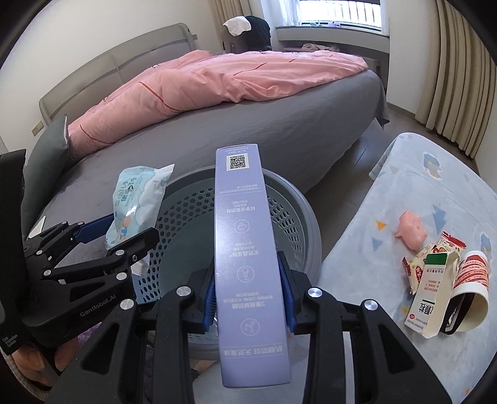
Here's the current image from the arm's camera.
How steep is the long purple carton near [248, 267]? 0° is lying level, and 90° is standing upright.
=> 4 degrees
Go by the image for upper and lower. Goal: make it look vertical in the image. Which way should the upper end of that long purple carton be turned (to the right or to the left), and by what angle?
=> Turn it 4 degrees right
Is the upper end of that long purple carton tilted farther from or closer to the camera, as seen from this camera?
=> Farther
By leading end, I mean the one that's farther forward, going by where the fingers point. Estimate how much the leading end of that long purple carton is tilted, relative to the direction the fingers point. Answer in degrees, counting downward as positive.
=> -43
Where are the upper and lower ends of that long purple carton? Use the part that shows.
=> [240, 144] and [258, 386]
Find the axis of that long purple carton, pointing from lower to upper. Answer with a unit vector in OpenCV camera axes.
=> [-0.07, -0.82, 0.56]
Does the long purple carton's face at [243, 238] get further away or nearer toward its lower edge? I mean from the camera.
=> Nearer
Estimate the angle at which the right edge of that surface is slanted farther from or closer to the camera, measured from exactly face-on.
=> 6 degrees closer
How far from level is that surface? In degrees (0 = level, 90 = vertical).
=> 6 degrees
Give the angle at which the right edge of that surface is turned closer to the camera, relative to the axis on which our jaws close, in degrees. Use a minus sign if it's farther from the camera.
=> 4
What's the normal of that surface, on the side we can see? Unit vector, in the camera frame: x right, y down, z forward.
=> [-0.06, -0.55, -0.84]
